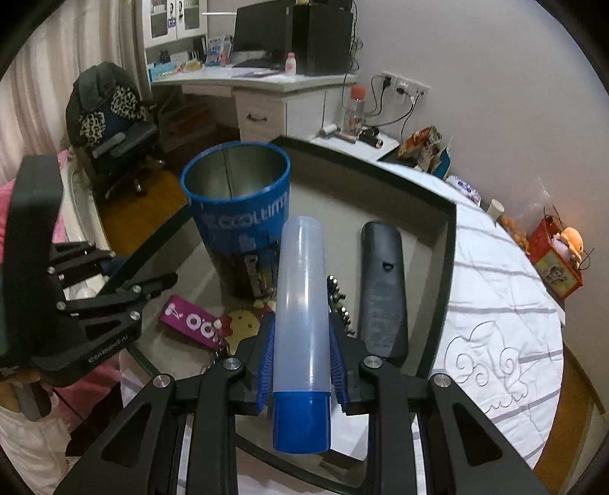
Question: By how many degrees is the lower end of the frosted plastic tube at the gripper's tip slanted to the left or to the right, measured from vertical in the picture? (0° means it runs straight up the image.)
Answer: 0 deg.

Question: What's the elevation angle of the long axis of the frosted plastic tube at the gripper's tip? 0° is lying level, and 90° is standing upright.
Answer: 3 deg.

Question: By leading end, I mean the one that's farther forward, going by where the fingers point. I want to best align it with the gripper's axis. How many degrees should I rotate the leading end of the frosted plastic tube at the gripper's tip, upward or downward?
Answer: Turn it down by 37 deg.

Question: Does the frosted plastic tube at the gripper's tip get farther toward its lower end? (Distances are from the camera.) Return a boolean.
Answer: False

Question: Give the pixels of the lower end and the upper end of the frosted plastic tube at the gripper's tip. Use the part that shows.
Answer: (x=302, y=454) and (x=301, y=216)

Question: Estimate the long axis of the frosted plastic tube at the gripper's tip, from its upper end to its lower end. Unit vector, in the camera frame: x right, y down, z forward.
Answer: [0.01, 0.75, -0.66]

